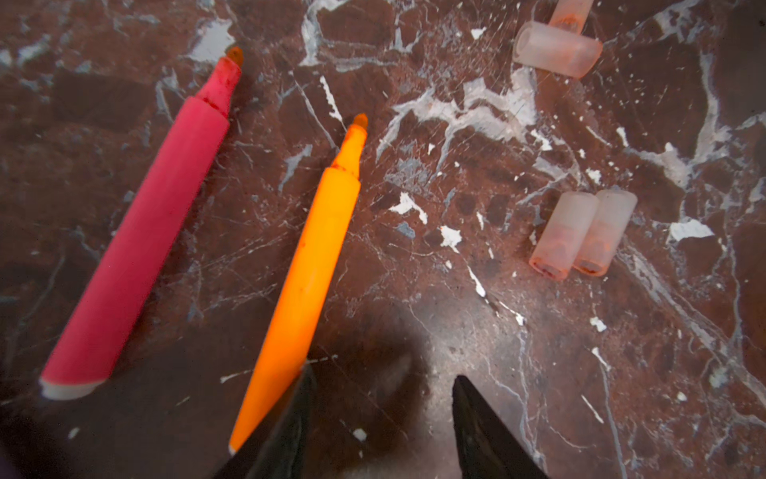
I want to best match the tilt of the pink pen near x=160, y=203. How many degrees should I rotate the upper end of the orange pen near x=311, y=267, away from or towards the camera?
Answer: Turn it 2 degrees towards the camera
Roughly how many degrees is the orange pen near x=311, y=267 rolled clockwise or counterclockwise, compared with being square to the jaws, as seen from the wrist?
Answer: 23 degrees clockwise
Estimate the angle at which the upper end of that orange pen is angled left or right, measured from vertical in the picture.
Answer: 19 degrees right
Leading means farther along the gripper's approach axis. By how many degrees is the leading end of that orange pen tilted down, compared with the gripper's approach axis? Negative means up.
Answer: -53
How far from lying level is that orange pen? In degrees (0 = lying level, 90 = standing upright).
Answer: 2 degrees
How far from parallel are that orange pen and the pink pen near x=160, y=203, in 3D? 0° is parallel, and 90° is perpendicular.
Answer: 3 degrees
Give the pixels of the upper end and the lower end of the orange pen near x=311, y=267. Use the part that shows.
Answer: x=365, y=115 and x=244, y=456
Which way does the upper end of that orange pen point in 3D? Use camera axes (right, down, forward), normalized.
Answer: x=0.31, y=-0.93, z=0.17
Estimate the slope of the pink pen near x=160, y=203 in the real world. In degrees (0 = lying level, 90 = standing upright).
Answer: 0 degrees
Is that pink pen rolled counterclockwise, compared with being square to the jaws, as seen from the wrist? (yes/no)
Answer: No
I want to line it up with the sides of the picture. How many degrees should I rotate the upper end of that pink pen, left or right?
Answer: Turn it 27 degrees left
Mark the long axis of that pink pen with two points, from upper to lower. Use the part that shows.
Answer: x=240, y=49 and x=60, y=399
